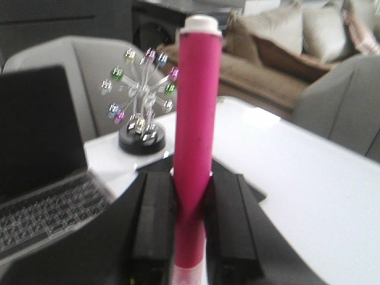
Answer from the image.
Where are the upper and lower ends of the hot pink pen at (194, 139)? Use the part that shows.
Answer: (203, 15) and (185, 268)
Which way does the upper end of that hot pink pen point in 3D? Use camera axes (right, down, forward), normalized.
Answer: (0.06, -0.94, -0.34)
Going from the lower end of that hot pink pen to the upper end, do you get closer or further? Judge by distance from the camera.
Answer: Closer
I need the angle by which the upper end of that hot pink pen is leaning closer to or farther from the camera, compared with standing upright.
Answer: Farther by 13°
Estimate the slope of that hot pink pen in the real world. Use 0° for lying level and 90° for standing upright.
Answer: 77°
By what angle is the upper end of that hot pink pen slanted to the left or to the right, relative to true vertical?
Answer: Left by 3°
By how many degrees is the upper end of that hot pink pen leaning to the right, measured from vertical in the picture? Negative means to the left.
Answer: 4
